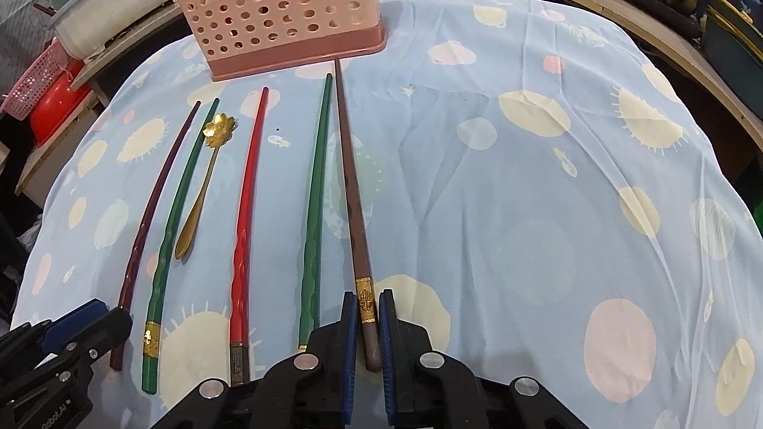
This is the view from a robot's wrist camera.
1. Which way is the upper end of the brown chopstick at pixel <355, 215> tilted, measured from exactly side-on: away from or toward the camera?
away
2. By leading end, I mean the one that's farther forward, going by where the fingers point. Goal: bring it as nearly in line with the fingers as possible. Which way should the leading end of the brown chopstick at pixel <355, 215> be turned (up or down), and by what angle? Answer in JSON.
{"turn": "down", "degrees": 42}
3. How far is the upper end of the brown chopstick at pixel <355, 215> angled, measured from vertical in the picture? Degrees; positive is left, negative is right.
7
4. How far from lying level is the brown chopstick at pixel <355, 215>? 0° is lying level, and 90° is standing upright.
2°
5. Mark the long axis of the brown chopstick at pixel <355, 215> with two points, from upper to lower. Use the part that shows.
<337, 58> and <376, 372>
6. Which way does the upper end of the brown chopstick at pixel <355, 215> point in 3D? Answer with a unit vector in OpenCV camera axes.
x=-0.15, y=-0.81, z=0.57
